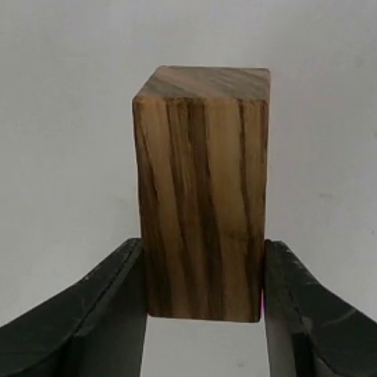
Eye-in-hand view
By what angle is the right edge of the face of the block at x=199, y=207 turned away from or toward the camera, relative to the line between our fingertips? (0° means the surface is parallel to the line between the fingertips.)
Toward by 4°
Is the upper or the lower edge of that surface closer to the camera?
Upper
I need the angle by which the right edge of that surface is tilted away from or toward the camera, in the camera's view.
Toward by 7°
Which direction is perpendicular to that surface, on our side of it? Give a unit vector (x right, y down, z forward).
(-0.12, 0.43, -0.89)
